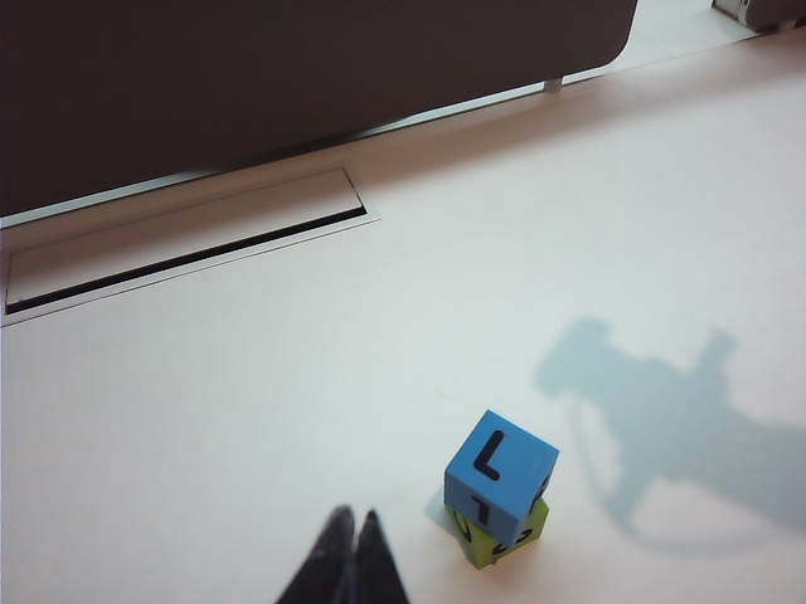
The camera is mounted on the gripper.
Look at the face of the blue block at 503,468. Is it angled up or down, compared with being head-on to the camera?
up
